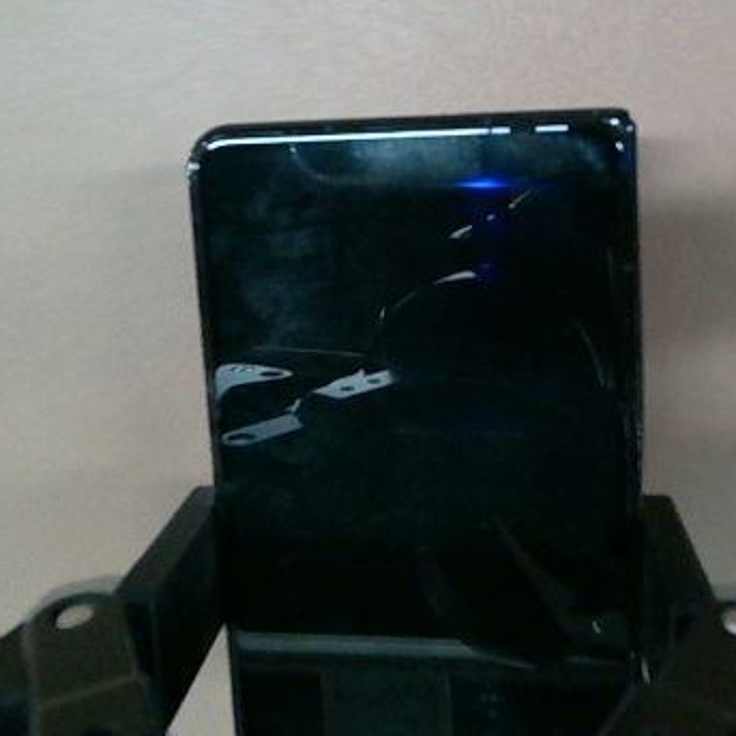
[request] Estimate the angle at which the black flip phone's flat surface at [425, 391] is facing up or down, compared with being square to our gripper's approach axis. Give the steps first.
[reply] Normal (right, down, forward): (-0.21, 0.29, -0.94)
Fingers: (0.14, -0.28, 0.95)
Result: 0 degrees
